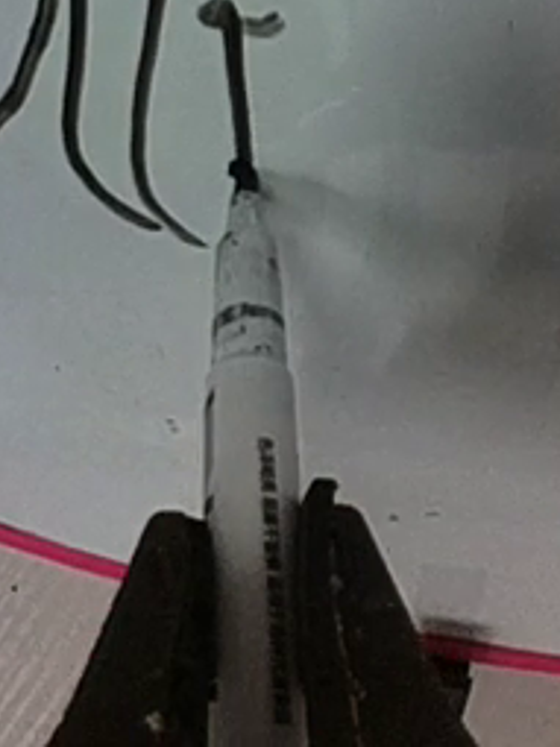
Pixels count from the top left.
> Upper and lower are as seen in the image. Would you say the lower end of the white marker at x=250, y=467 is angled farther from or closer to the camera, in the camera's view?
closer
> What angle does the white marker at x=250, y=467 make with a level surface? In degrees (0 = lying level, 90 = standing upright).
32°
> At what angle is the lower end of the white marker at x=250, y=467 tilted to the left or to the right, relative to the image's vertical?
1° right
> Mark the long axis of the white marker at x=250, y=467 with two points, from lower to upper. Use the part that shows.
x=253, y=746 and x=247, y=188
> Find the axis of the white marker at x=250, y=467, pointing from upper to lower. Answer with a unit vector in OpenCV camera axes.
[0.03, 0.72, -0.69]
